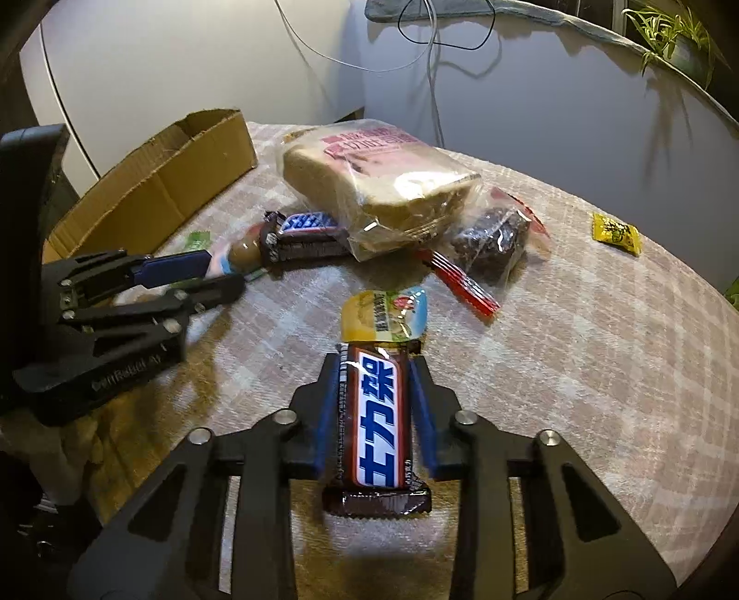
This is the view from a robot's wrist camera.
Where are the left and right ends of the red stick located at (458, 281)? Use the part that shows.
(419, 248) and (495, 313)
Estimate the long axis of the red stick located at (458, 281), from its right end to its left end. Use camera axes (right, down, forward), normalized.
[-0.58, -0.64, 0.51]
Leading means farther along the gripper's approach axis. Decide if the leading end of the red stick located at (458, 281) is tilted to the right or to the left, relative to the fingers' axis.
to the left
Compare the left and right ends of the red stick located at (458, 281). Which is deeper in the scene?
the left end
